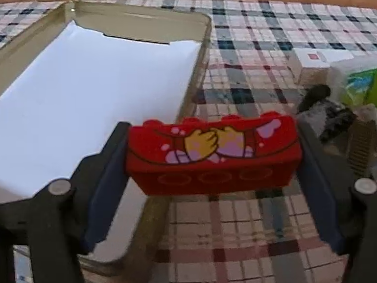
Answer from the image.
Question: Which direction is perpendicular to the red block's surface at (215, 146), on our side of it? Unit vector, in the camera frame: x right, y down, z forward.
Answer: (-0.10, -0.45, -0.89)

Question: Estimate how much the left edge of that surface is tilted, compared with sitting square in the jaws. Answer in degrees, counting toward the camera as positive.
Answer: -3

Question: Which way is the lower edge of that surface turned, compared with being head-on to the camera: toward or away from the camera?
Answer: Toward the camera

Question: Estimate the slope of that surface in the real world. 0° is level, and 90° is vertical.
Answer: 17 deg

